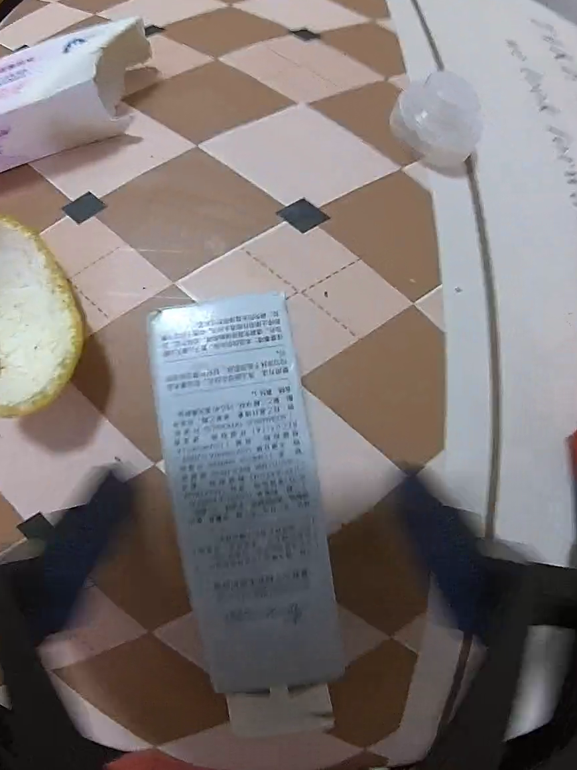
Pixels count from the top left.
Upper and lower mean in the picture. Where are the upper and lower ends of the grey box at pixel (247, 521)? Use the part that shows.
(215, 297) and (288, 738)
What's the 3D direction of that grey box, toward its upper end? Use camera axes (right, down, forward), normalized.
(-0.16, -0.98, 0.10)
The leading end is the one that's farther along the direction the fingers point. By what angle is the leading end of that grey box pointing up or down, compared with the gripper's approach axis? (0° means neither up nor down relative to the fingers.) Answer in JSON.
{"direction": "up", "degrees": 64}
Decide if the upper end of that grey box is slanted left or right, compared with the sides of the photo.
Left
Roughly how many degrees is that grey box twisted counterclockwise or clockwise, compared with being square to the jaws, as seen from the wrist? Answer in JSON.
{"direction": "counterclockwise", "degrees": 10}
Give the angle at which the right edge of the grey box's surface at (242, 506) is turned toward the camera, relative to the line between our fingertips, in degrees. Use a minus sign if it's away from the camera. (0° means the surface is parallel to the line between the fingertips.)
-1
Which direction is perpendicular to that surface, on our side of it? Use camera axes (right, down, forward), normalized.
(0.10, -0.12, -0.99)
